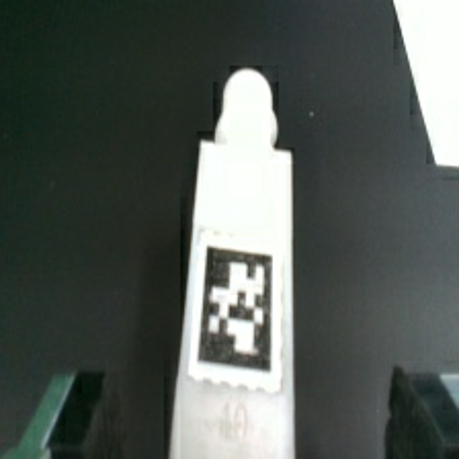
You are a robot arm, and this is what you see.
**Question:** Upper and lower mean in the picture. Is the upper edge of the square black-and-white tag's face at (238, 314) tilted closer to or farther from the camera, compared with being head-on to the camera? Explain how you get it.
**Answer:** Normal (right, down, forward): (0.00, -0.52, -0.85)
Result: farther from the camera

